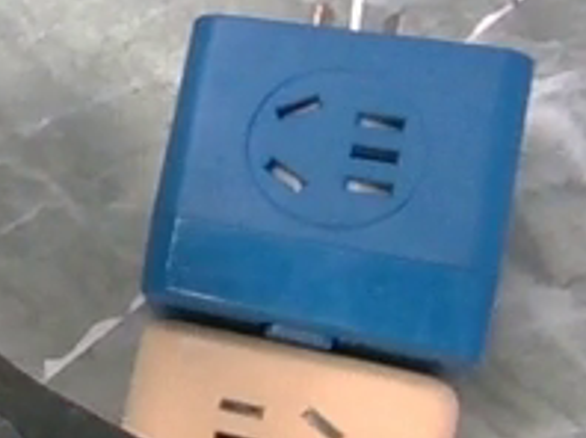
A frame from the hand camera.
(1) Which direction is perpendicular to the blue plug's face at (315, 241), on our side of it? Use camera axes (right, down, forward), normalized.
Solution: [0.01, -0.18, -0.98]
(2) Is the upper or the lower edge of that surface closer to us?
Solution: lower
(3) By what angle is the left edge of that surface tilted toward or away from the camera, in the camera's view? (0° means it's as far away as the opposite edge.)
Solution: 2 degrees toward
